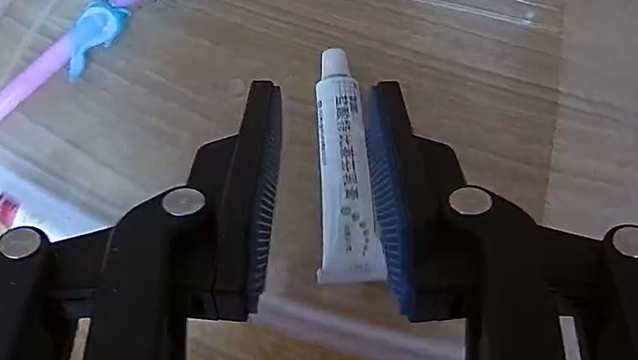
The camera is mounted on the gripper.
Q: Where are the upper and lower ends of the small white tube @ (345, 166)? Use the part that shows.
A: (334, 49) and (355, 283)
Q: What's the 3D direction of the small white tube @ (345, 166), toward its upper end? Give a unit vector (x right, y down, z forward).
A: (-0.07, -0.97, 0.23)
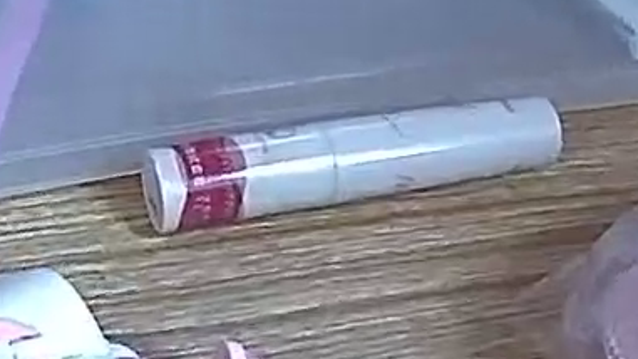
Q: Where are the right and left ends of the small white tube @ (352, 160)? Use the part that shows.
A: (560, 128) and (145, 197)
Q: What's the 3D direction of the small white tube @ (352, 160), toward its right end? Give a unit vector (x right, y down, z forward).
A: (0.91, -0.16, 0.38)
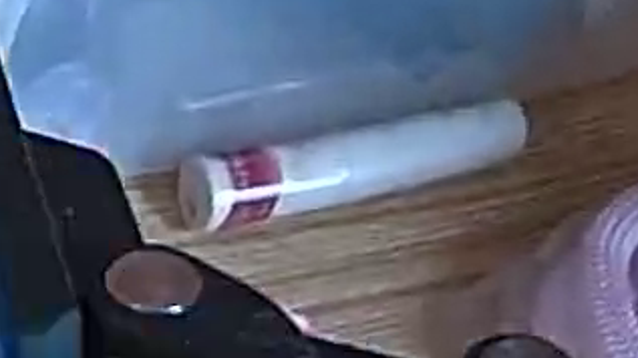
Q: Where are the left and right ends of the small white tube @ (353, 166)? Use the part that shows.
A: (179, 201) and (526, 123)
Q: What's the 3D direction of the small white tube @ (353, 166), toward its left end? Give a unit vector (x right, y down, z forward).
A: (-0.82, 0.15, -0.56)
